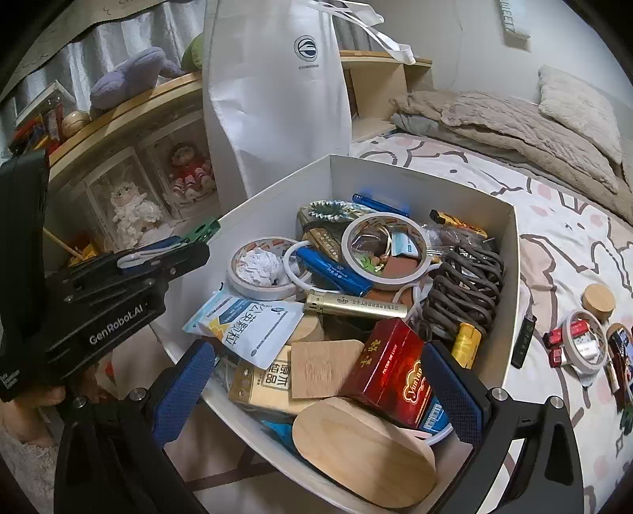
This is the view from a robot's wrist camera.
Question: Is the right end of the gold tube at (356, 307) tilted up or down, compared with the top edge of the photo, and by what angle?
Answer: down by 7 deg

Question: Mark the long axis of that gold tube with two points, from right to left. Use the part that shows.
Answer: (407, 313) and (305, 300)

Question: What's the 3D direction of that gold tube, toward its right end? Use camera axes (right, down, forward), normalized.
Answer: (0.98, 0.12, -0.15)

